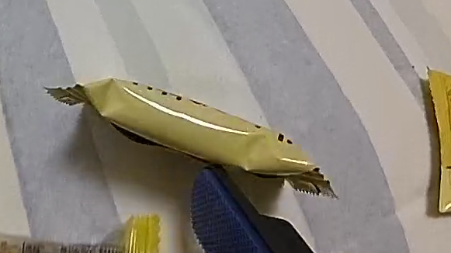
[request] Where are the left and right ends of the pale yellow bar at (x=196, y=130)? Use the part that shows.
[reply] (x=52, y=77) and (x=338, y=180)
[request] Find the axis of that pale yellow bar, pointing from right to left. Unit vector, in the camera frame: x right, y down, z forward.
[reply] (-0.94, -0.33, 0.02)
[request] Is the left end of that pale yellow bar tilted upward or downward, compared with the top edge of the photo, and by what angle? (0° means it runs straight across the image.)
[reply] 20 degrees up
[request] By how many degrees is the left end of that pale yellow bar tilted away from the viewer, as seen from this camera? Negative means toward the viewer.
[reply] 5
